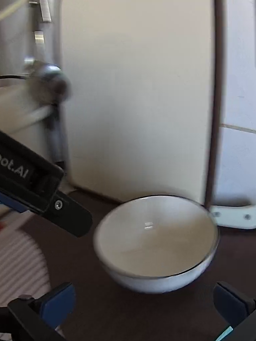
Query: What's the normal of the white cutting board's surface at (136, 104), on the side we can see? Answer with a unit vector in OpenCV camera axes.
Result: [-0.66, 0.27, -0.70]
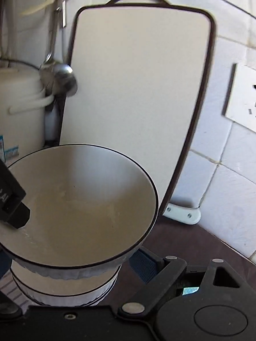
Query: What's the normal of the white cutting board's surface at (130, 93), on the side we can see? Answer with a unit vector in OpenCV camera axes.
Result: [-0.52, 0.20, -0.83]
